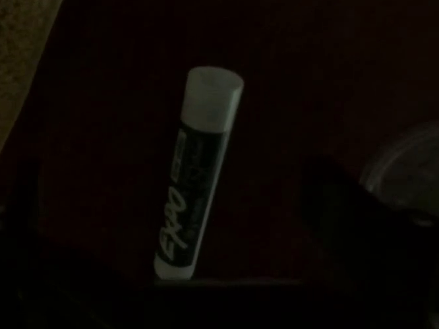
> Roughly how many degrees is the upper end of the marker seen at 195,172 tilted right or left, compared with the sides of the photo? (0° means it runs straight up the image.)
Right by 11 degrees.
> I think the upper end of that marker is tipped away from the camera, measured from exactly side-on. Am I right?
Nope.
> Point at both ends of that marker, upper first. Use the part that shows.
216,67 and 173,282
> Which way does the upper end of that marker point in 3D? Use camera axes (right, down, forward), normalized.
(0.20, -0.84, -0.50)
